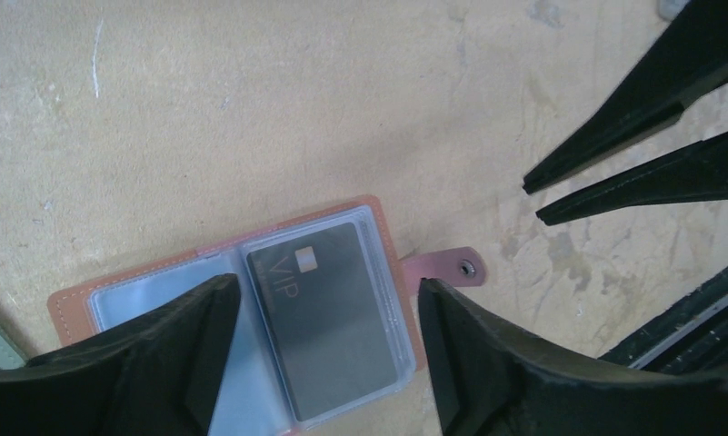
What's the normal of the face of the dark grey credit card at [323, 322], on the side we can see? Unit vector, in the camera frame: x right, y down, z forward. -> [0.32, -0.03, -0.95]
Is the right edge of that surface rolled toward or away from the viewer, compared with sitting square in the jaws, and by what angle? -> 16 degrees away from the viewer
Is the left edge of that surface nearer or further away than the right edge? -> nearer
